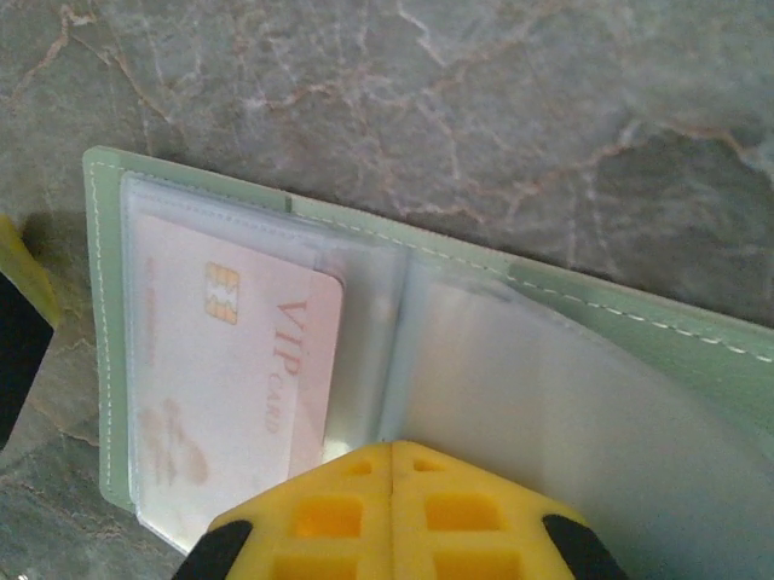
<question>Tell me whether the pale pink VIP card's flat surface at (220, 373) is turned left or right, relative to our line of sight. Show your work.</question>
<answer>Normal (right, down, forward): x=-0.47, y=0.18, z=-0.86
Result: left</answer>
